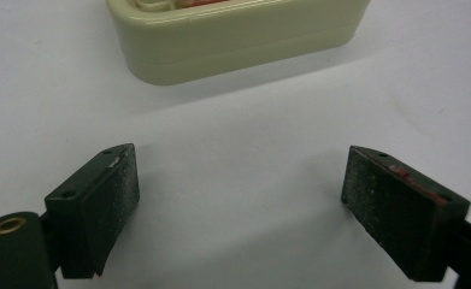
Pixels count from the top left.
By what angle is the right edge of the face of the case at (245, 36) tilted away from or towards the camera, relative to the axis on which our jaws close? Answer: 17 degrees away.
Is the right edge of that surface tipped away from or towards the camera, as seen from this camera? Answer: Away.
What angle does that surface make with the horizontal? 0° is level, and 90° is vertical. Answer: 84 degrees.
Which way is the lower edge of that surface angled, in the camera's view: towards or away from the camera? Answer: Away.
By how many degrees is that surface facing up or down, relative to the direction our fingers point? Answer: 42 degrees down.
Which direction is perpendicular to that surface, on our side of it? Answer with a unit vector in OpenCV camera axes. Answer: (0.32, 0.83, -0.46)
